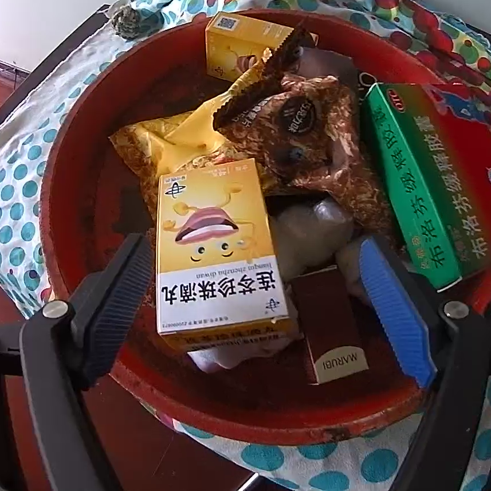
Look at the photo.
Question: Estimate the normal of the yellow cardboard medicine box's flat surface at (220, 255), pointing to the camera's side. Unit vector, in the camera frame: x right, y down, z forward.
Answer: [-0.15, -0.48, -0.86]

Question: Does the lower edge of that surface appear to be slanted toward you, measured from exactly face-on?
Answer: Yes

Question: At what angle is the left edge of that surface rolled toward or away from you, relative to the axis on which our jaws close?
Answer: 8 deg away

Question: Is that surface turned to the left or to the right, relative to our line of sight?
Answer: Left

